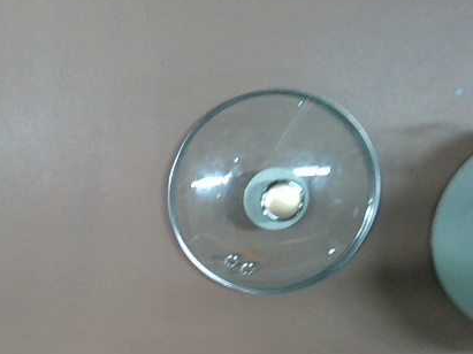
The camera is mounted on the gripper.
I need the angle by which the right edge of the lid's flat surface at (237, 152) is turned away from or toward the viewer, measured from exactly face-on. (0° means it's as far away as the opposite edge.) away by 9°
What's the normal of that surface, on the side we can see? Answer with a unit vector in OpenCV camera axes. x=0.16, y=0.03, z=-0.99
